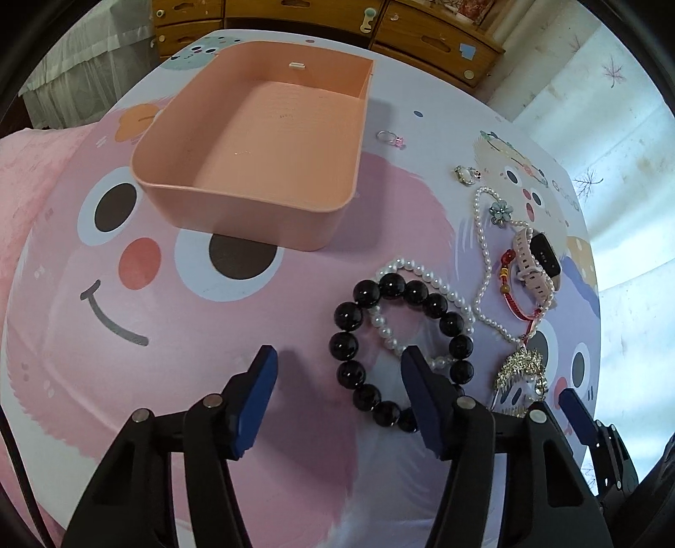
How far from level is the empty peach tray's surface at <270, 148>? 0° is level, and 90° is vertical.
0 degrees
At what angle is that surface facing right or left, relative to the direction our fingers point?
13 degrees right
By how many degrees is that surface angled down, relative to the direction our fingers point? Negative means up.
-31
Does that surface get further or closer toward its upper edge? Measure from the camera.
further
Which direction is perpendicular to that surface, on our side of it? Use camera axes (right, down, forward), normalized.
[0.21, -0.30, -0.93]
